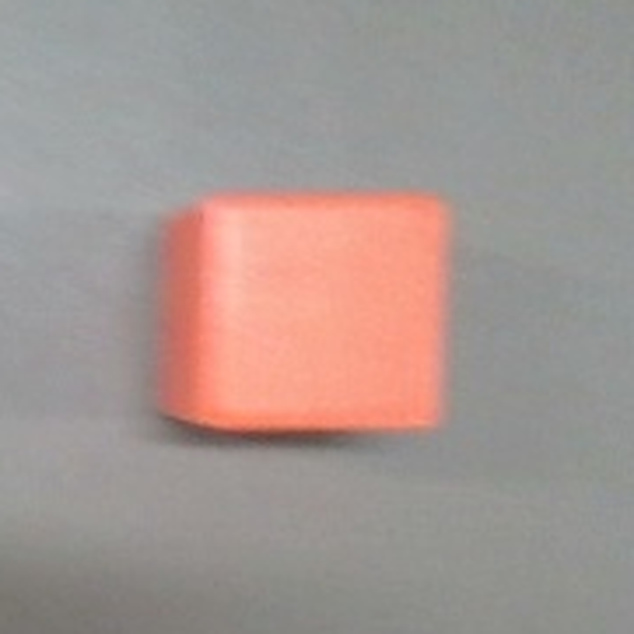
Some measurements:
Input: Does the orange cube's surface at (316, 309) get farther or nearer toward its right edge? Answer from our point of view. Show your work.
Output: Normal (right, down, forward): (0.29, -0.02, -0.96)
Result: Farther.
